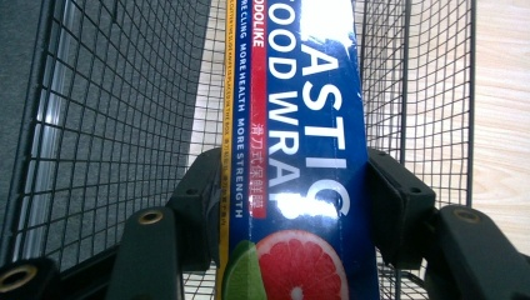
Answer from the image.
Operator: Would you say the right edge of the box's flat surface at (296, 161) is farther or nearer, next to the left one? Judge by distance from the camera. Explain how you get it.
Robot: Normal (right, down, forward): (0.17, -0.24, -0.96)
Result: Farther.
